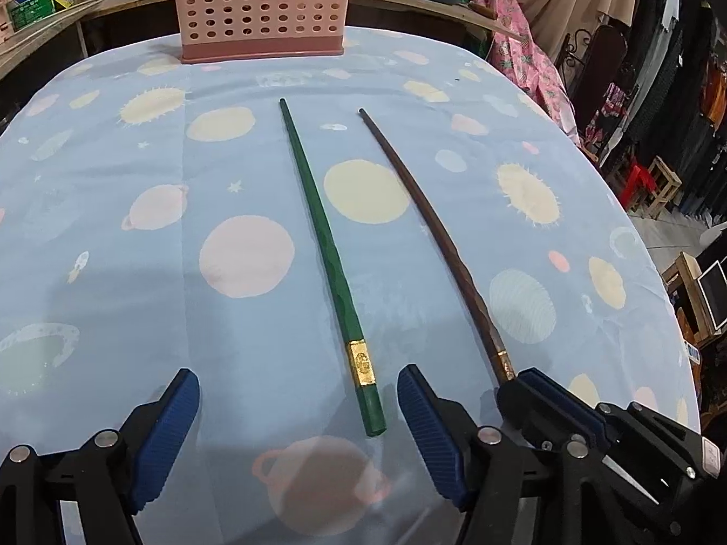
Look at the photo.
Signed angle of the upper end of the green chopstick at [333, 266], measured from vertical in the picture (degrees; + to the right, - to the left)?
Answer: -16
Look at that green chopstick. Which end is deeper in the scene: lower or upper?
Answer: upper
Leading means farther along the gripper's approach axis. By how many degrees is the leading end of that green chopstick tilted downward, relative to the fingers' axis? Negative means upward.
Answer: -43
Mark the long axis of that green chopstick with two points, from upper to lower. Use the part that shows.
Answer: [280, 99] and [378, 435]
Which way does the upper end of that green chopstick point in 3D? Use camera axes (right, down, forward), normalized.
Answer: (-0.28, -0.83, 0.49)
